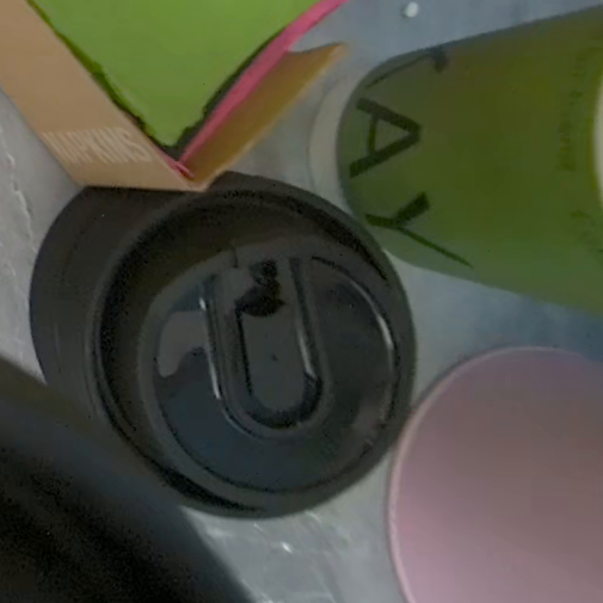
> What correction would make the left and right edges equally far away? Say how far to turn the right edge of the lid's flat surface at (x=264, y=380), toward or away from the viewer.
Turn it 30° toward the viewer.
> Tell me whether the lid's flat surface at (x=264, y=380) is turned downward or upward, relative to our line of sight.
Downward.
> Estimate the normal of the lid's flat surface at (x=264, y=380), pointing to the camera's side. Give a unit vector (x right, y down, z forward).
x=0.52, y=0.23, z=-0.82
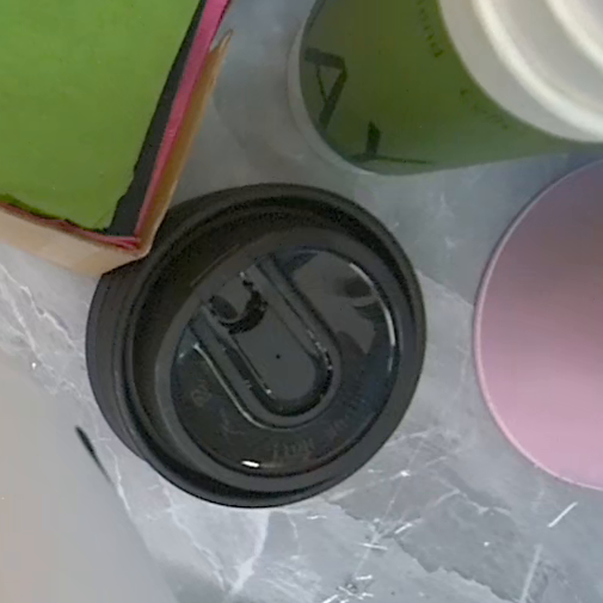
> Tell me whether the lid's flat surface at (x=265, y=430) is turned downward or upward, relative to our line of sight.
Downward.
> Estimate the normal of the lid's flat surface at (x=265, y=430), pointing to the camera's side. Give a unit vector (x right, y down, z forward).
x=0.36, y=0.12, z=-0.92
